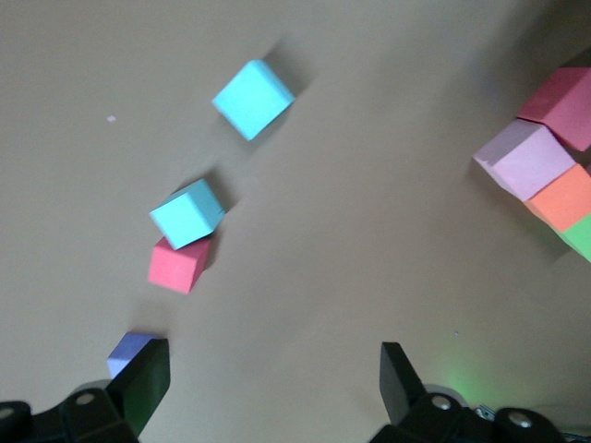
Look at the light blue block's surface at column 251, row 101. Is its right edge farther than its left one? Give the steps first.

Normal (right, down, forward): [-0.10, 0.41, -0.91]
Result: no

